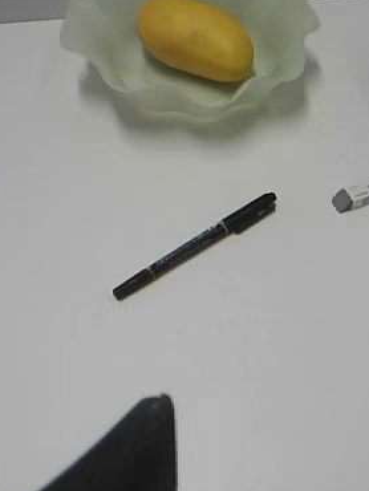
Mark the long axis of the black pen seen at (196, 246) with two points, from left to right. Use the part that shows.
(114, 295) and (276, 198)

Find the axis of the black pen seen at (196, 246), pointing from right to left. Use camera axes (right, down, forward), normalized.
[-0.81, 0.49, -0.32]

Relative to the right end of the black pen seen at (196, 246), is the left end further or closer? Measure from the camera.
closer

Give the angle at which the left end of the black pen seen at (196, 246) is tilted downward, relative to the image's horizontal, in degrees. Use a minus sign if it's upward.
31

